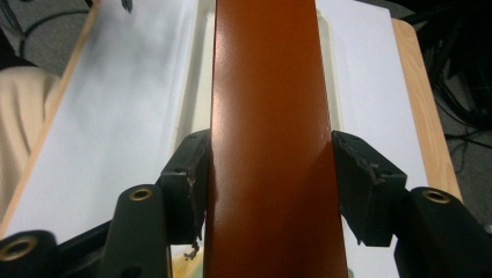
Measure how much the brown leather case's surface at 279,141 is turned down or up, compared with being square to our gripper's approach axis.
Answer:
35 degrees up
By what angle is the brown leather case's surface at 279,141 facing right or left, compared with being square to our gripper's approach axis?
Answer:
0 degrees
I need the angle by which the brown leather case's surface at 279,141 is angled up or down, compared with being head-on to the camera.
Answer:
17 degrees up
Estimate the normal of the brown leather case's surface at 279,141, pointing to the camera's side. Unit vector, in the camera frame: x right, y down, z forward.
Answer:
(0.01, -0.29, -0.96)
